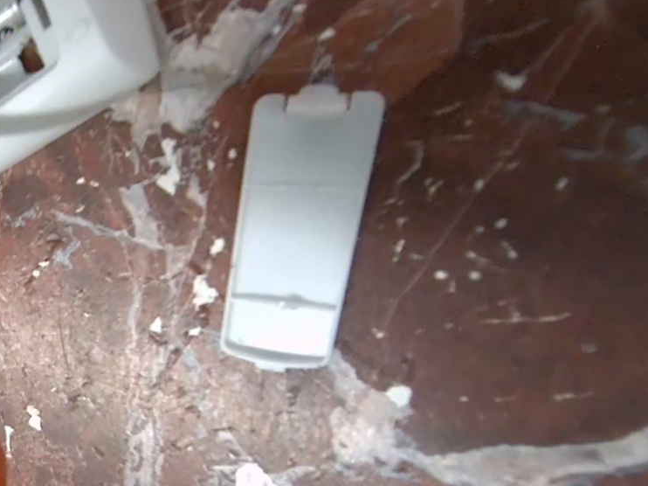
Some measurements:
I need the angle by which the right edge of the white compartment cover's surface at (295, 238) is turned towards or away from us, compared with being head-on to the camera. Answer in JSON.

{"direction": "towards", "degrees": 3}

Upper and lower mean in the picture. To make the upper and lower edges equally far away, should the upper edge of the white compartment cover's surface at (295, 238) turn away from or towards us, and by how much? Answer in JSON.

{"turn": "away", "degrees": 14}

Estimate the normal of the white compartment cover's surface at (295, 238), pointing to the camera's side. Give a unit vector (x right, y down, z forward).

(-0.02, 0.24, -0.97)

